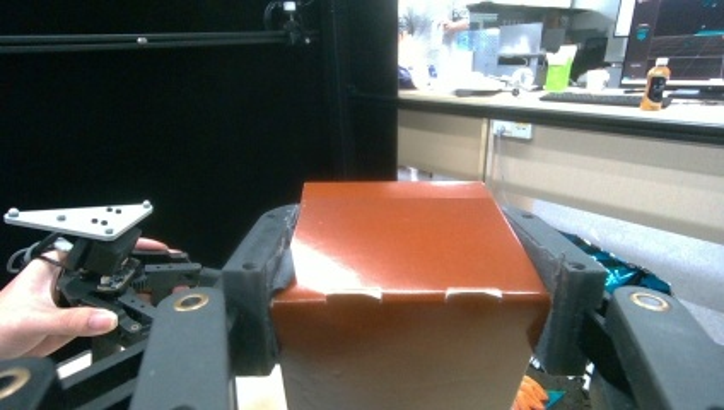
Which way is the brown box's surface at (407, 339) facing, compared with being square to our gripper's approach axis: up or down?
Down.
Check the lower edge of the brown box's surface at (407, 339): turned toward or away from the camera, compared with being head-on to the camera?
Away from the camera.
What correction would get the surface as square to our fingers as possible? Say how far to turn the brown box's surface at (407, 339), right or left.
Turn it 1 degree left.
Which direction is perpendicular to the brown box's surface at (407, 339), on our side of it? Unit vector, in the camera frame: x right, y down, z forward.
[0.03, 0.48, -0.88]
